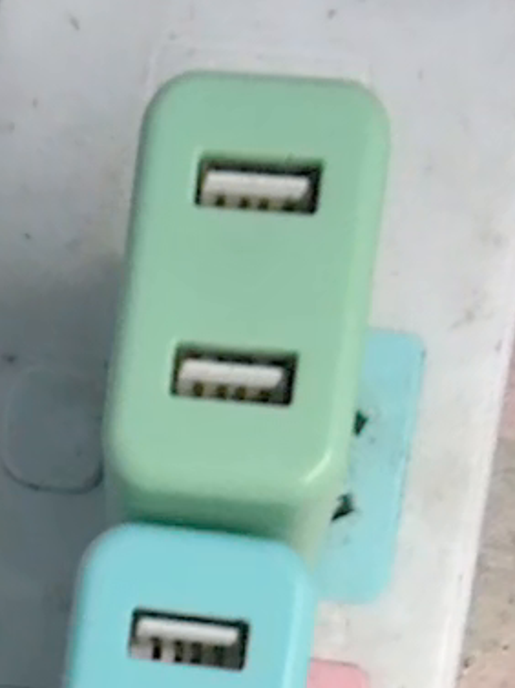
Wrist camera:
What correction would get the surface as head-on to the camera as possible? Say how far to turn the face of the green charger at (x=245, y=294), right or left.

turn it left by 2 degrees

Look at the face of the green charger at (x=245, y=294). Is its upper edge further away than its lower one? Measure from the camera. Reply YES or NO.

YES

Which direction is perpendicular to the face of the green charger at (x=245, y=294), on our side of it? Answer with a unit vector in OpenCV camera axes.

[0.05, -0.36, -0.93]

